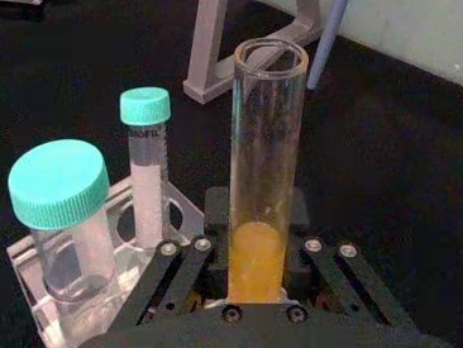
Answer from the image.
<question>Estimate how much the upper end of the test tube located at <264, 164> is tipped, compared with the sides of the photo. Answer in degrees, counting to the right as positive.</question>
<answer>4</answer>
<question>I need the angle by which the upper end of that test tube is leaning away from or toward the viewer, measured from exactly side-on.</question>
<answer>41 degrees toward</answer>
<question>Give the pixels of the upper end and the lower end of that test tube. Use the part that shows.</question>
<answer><272, 38> and <255, 304></answer>
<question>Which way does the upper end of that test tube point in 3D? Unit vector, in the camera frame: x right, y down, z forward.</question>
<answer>[0.02, -0.77, -0.63]</answer>
